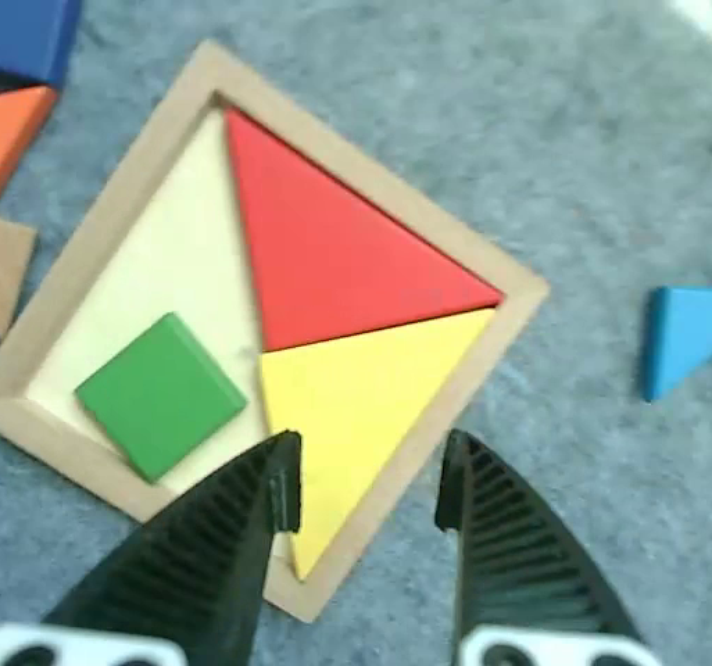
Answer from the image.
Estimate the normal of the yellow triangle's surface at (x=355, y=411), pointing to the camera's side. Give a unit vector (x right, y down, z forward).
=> (0.05, 0.09, -1.00)
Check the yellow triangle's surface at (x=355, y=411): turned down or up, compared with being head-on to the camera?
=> down
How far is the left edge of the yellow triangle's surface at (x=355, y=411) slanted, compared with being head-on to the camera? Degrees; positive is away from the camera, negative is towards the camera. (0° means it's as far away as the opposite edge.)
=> -3
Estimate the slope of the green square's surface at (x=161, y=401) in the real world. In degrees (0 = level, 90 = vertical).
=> 0 degrees
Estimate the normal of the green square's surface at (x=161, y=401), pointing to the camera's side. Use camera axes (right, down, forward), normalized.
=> (0.04, 0.07, -1.00)
